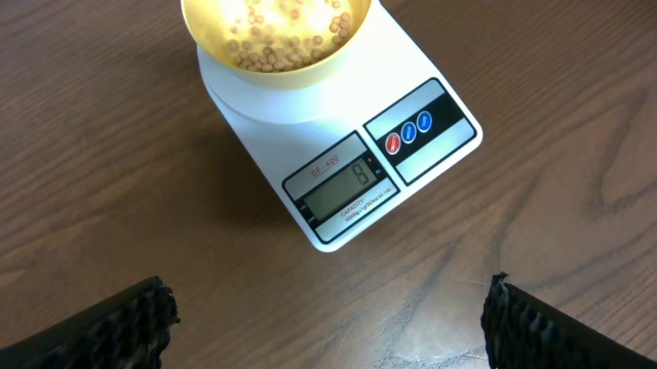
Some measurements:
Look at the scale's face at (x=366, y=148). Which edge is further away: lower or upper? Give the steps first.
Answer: Normal (right, down, forward): [0.02, -0.11, -0.99]
Result: upper
